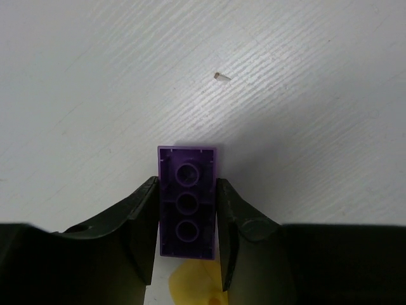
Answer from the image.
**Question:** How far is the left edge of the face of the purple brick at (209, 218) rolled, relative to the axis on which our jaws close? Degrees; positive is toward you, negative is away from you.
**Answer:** -1

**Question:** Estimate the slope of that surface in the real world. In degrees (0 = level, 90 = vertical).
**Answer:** 11 degrees

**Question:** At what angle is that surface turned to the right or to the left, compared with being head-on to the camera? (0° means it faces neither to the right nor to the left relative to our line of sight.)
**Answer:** to the right by 1 degree

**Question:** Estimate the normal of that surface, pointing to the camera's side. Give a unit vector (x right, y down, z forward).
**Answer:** [0.00, 0.01, -1.00]

